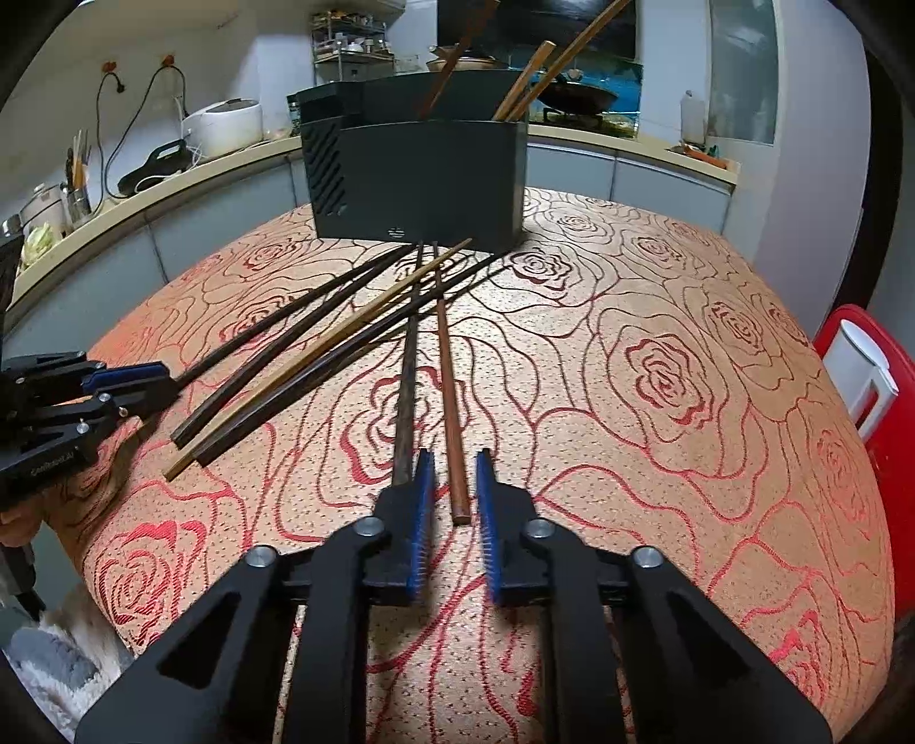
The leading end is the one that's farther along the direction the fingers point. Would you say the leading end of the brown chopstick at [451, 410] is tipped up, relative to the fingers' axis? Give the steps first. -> Ends: upper [440, 295]; lower [462, 525]
Axis, lower to upper (right, down, forward): x=-0.09, y=-0.66, z=0.75
Fingers: x=-0.01, y=-0.25, z=0.97
Result: yes
